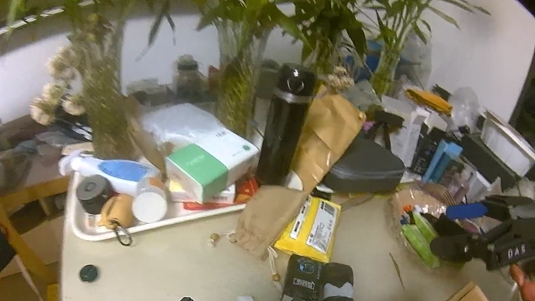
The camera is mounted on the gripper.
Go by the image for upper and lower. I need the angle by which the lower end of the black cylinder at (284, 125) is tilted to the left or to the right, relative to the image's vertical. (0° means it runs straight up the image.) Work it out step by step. Ends: lower (267, 186); upper (299, 65)
Result: Left by 15°.
